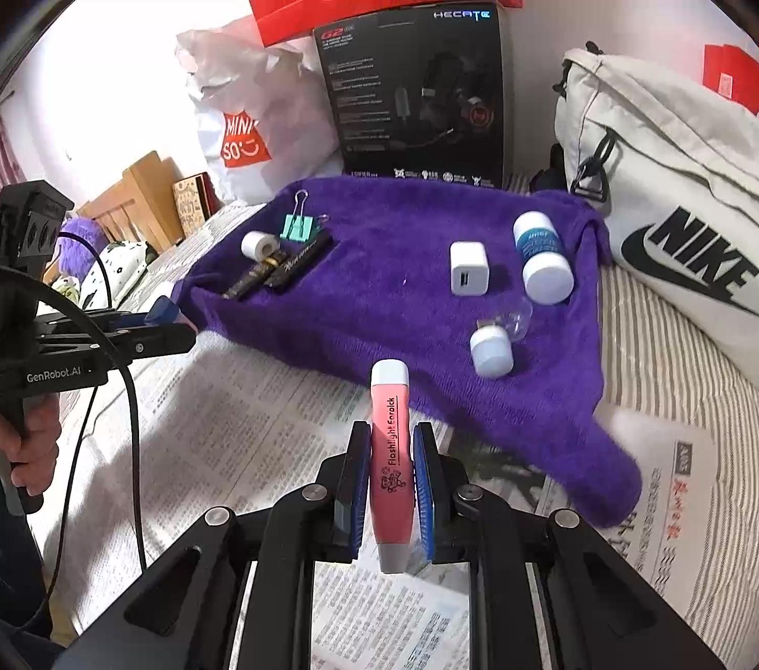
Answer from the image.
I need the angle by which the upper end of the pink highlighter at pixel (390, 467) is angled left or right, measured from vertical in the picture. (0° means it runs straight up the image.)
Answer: 1 degree left
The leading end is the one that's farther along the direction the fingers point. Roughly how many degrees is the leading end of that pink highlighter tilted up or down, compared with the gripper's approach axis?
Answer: 48 degrees up
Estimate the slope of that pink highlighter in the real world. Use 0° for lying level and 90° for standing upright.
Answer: 9 degrees
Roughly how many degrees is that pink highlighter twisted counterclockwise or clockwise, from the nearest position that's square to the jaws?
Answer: 2 degrees counterclockwise
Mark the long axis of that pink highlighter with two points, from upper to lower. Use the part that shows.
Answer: (388, 359) and (393, 573)
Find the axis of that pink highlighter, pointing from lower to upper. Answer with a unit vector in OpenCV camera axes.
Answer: x=0.00, y=-0.86, z=0.51
